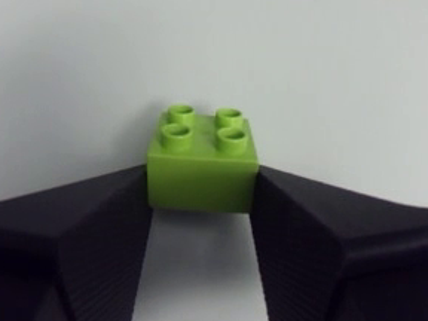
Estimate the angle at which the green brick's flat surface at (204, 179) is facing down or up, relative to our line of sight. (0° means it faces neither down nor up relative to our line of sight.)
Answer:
30° down
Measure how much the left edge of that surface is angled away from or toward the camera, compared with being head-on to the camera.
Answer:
2° away
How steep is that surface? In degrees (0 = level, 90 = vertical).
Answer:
46°
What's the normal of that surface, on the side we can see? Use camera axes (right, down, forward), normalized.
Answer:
[-0.01, 0.45, -0.89]
